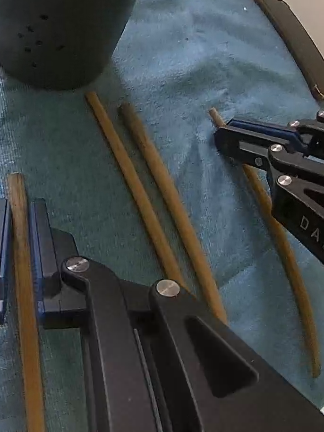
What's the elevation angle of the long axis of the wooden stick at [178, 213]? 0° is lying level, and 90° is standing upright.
2 degrees
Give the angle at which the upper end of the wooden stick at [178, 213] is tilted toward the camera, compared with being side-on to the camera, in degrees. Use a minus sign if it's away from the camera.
1
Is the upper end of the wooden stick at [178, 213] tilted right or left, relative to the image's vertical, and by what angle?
Left by 24 degrees
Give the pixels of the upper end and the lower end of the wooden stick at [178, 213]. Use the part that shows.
[122, 104] and [221, 326]
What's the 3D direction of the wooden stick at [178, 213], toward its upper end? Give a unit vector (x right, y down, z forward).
x=-0.43, y=-0.90, z=0.00
